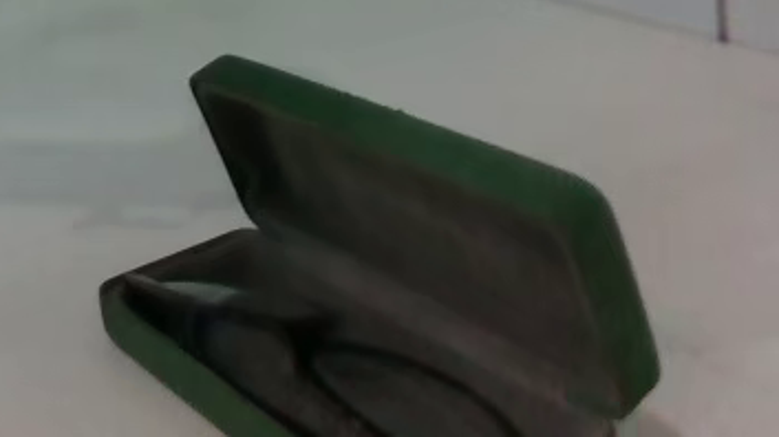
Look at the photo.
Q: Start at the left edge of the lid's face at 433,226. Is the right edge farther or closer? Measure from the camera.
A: Closer
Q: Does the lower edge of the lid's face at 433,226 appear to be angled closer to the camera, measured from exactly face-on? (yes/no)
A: No
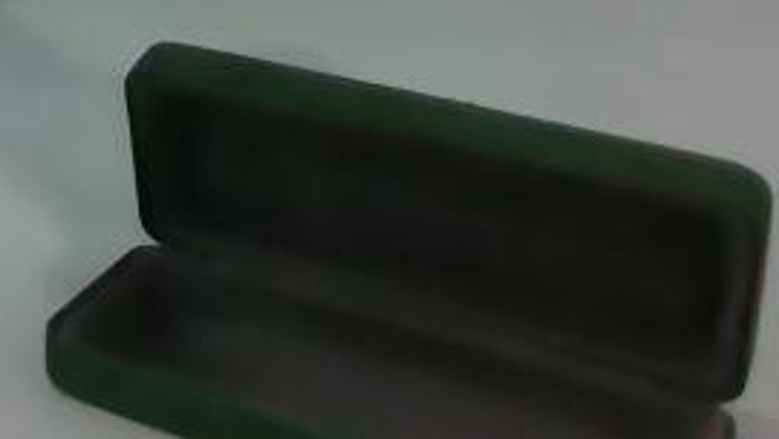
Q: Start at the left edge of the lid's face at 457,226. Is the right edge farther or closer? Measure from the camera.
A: Closer
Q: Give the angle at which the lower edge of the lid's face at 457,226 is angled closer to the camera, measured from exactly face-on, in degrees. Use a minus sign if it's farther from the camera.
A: -32
